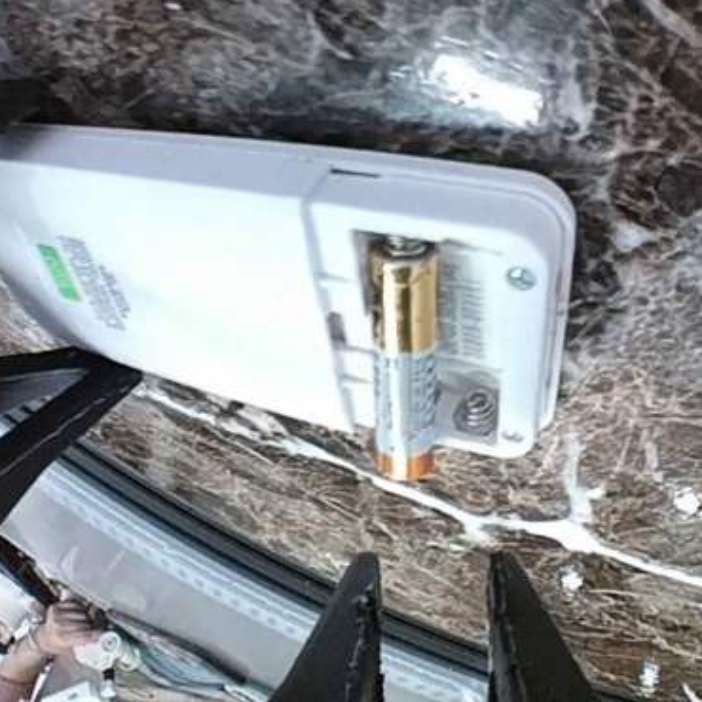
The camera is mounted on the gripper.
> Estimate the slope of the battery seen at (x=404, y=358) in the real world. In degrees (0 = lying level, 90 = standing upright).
8°
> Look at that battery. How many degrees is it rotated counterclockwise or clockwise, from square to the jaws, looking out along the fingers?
CW by 2°
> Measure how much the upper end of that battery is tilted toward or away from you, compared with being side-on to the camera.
toward by 42°
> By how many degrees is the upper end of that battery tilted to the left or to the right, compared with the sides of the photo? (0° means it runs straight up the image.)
0°
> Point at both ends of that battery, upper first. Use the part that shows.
(x=405, y=237) and (x=404, y=479)
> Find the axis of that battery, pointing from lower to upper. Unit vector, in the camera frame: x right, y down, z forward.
(-0.04, -0.77, -0.64)
